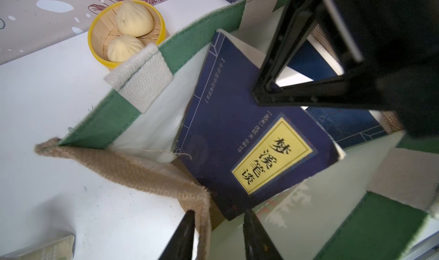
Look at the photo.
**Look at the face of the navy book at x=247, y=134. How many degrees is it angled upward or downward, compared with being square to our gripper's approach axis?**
0°

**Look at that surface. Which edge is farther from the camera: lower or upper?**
The lower edge

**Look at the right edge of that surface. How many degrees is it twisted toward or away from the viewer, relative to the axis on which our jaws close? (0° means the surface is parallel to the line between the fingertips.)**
40° toward the viewer

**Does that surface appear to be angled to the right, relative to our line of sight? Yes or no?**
No

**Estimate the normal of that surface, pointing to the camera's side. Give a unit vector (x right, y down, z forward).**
x=-0.64, y=0.35, z=-0.68

